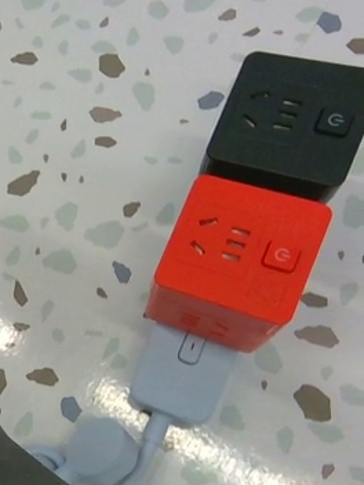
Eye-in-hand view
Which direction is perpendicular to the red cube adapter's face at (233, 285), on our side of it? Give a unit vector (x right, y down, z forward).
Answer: x=0.10, y=-0.39, z=-0.92
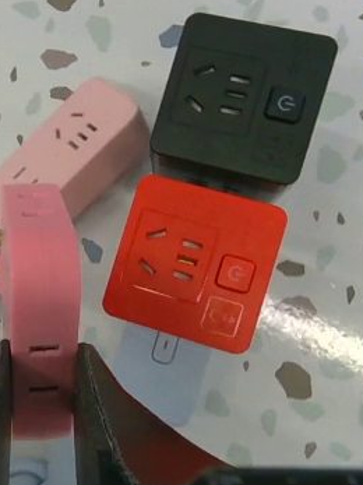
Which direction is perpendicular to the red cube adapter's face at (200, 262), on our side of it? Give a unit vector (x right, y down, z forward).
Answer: x=0.01, y=-0.14, z=-0.99
